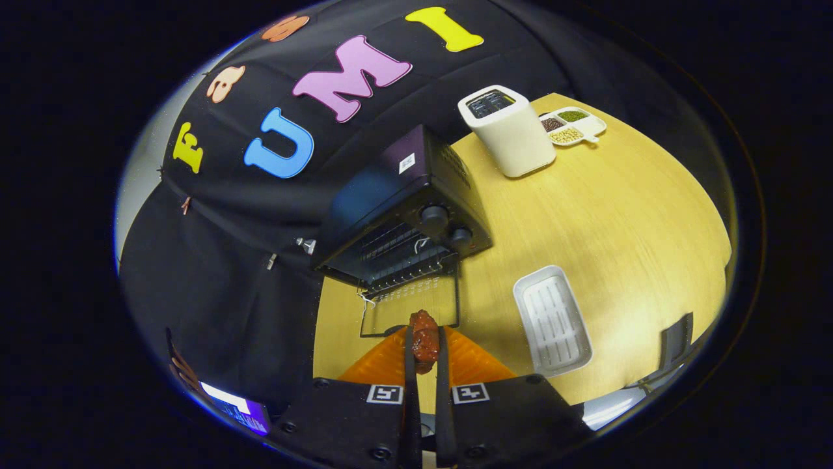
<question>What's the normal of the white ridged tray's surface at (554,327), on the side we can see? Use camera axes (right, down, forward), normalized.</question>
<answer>x=-0.68, y=-0.42, z=-0.60</answer>
